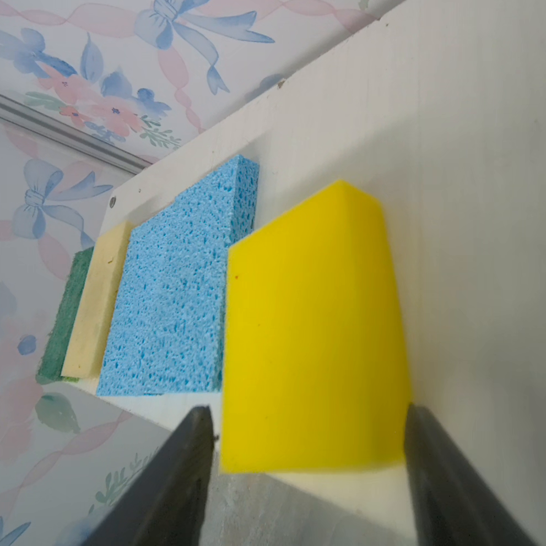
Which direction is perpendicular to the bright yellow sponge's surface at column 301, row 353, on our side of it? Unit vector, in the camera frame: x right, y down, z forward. x=-0.70, y=-0.25, z=-0.67
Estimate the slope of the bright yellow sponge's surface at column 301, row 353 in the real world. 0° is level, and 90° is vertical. 4 degrees
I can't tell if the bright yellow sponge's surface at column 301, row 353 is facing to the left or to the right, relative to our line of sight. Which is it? to the left
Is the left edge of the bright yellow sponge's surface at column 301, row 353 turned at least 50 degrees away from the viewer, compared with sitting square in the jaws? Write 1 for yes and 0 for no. 0
